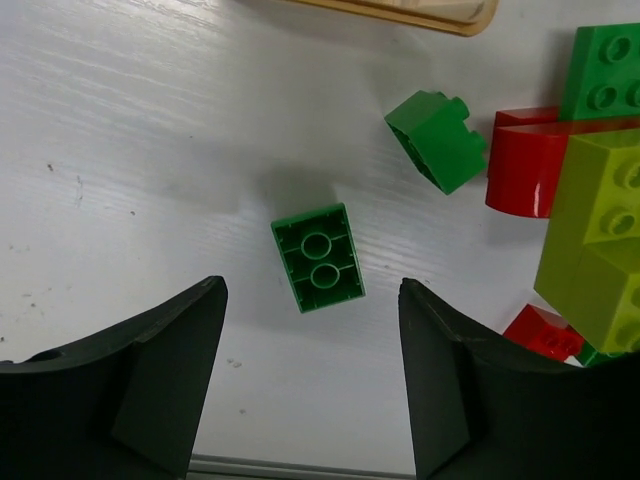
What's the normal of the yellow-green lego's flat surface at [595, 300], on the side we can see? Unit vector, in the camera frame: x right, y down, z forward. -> (-0.99, 0.10, -0.10)
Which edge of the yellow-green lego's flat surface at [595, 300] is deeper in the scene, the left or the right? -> The left edge.
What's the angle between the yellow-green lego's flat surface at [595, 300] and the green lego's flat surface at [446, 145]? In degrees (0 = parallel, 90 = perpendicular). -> 90°.
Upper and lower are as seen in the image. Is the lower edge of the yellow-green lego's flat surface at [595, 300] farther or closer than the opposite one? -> Farther.
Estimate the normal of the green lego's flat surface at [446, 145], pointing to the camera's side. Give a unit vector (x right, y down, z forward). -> (0.13, 0.43, -0.89)
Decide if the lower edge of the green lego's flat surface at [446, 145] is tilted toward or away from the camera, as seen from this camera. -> Away from the camera.
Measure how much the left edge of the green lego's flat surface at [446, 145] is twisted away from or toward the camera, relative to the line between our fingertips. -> Toward the camera by 8°.
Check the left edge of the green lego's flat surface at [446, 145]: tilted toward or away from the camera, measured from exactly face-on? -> Toward the camera.
